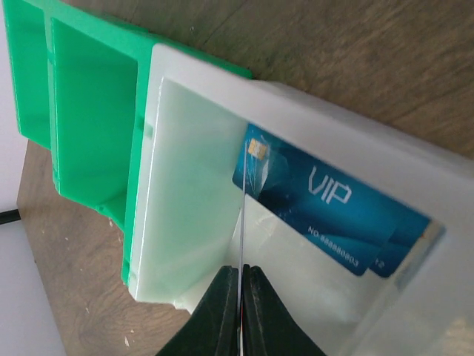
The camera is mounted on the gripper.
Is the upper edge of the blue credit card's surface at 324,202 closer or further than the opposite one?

Closer.

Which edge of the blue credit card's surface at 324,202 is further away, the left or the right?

The left edge.

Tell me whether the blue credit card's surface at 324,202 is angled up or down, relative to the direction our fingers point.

Up.

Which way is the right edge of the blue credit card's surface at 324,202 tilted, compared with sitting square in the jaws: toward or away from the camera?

Toward the camera.

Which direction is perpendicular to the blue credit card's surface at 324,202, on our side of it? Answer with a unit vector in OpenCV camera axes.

(-0.67, 0.20, -0.72)

